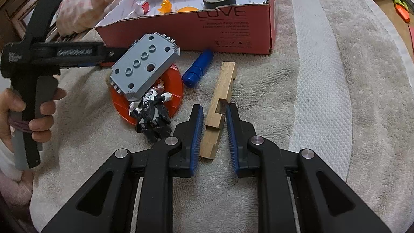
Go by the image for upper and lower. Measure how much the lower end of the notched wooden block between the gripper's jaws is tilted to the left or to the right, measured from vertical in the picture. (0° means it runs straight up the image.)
left by 15°
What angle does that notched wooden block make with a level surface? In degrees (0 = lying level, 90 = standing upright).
9°
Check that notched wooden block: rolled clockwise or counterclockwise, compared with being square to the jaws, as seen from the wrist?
CW
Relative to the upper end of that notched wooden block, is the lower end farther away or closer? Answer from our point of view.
closer
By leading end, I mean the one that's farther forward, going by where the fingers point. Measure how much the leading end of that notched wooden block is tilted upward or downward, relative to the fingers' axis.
up by 46°
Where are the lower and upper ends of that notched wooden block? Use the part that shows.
(204, 158) and (230, 61)
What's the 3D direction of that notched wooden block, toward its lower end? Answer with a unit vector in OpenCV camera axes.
x=-0.26, y=0.95, z=-0.19
